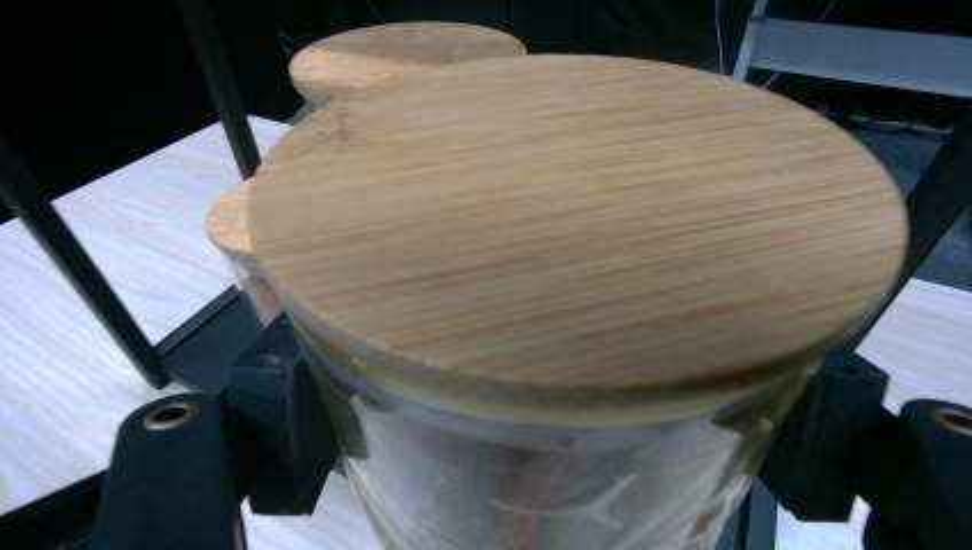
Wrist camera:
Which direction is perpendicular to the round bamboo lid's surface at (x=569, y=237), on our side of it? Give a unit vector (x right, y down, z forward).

(-0.02, -0.72, -0.70)

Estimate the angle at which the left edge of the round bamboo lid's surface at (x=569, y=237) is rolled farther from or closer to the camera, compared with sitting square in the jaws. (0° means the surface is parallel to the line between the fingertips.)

farther by 1°

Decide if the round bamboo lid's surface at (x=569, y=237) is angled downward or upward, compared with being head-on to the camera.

up

